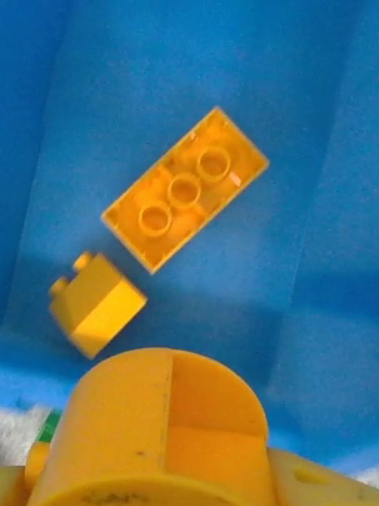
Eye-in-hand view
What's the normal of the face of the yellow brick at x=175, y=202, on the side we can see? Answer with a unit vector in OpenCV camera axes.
[0.13, -0.02, -0.99]
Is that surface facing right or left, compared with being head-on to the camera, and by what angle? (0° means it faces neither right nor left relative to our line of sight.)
6 degrees right
